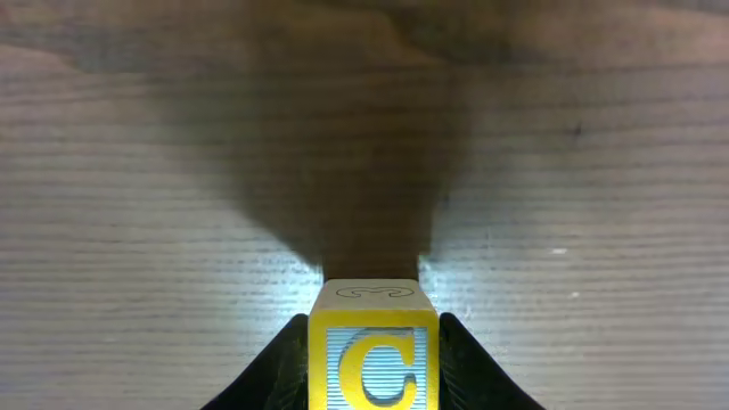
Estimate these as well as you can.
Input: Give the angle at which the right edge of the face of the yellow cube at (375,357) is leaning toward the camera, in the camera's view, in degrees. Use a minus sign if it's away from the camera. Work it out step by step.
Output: Normal (right, down, forward): x=0.01, y=0.05, z=-1.00
Result: -2
